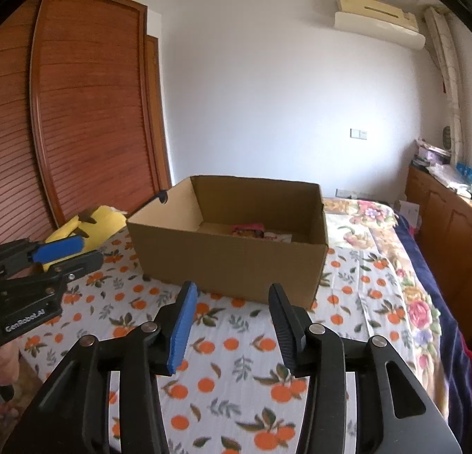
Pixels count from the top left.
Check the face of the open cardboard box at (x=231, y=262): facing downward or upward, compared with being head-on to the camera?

Down.

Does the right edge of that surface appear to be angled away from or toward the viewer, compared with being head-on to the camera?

Toward.

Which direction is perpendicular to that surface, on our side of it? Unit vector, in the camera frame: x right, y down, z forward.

x=-0.28, y=0.53, z=-0.80

